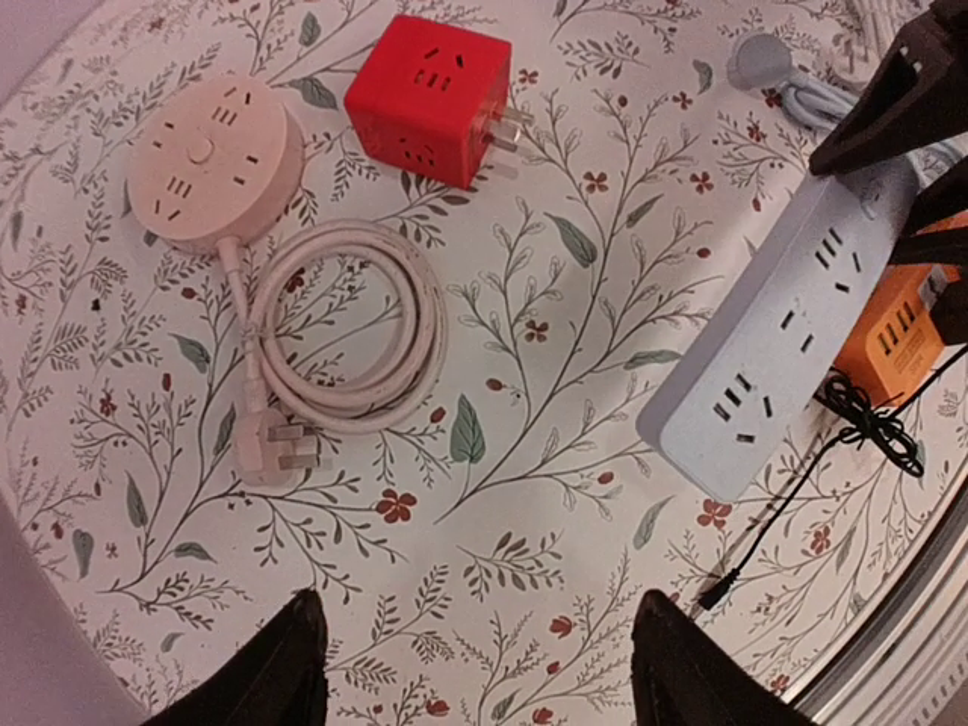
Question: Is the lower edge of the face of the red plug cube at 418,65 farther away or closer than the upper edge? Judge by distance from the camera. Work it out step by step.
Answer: Normal (right, down, forward): (0.00, -0.08, -1.00)
Result: closer

